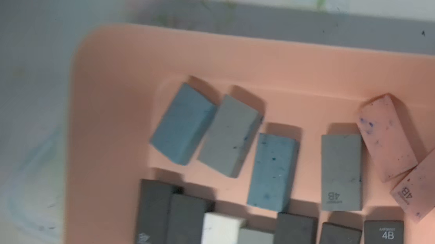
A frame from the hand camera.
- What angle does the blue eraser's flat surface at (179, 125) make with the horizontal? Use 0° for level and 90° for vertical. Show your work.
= Normal (right, down, forward): (-0.59, -0.24, -0.77)
Up: (-0.57, -0.22, -0.80)
Result: 2°
